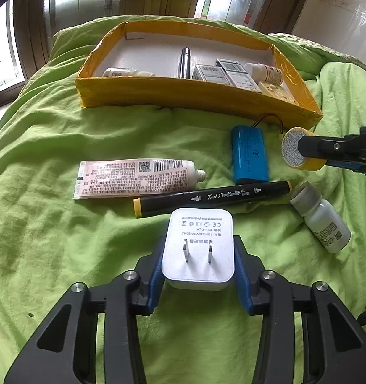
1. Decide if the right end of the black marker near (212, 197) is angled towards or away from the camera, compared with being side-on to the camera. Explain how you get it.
Ends: right (291, 187); left (134, 208)
Axis, left to right (right, down, forward): x=0.97, y=-0.11, z=0.21
Result: Away
